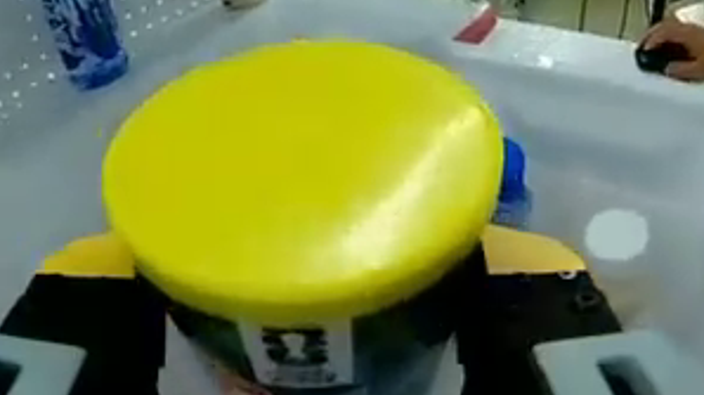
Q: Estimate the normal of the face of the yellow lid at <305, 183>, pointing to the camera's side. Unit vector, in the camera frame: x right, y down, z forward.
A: (-0.04, -0.66, -0.75)
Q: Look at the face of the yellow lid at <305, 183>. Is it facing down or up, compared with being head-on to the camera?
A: up
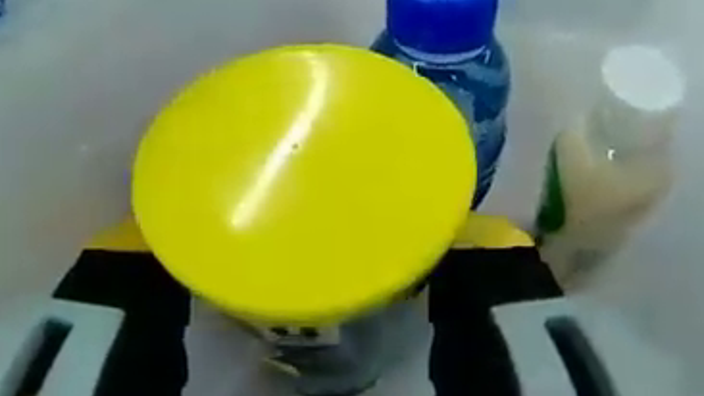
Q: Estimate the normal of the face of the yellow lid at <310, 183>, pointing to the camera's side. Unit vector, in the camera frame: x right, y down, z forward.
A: (0.03, -0.52, -0.85)
